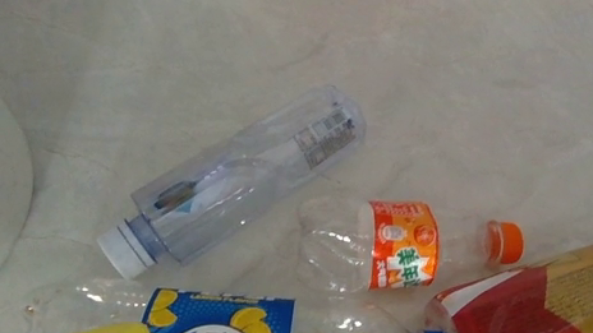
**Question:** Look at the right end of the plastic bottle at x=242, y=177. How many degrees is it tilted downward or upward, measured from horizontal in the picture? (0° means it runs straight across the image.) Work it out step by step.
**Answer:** Ends: right x=357, y=104; left x=111, y=261
Result: Upward by 33 degrees.

